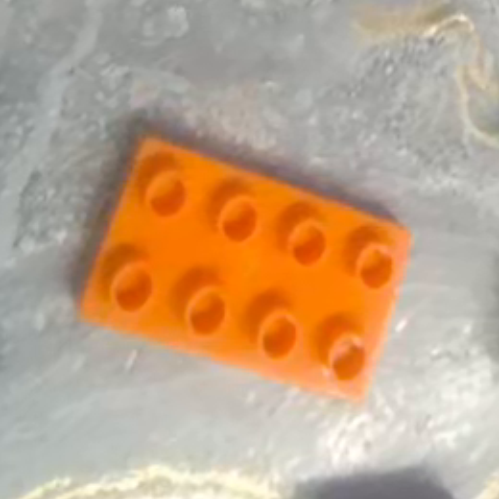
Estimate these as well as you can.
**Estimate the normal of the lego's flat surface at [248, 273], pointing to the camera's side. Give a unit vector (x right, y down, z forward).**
x=0.18, y=0.21, z=-0.96

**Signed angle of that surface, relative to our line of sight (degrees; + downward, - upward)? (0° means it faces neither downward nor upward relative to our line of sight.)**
13

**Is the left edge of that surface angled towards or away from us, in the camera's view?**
Towards.

